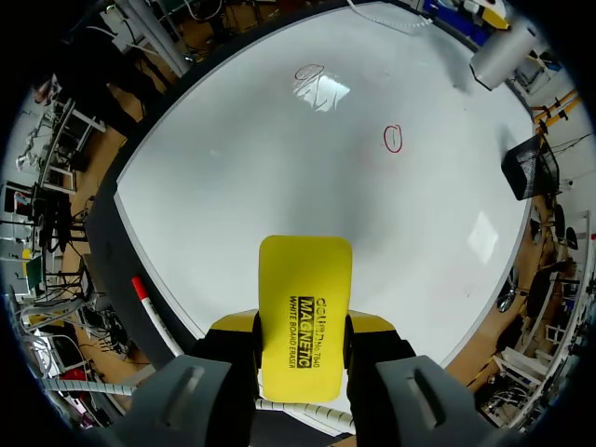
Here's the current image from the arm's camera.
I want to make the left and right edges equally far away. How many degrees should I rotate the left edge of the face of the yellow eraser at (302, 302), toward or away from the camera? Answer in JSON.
{"turn": "away", "degrees": 3}
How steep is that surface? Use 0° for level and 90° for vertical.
14 degrees.
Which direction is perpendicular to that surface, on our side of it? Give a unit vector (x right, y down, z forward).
x=0.03, y=-0.31, z=-0.95
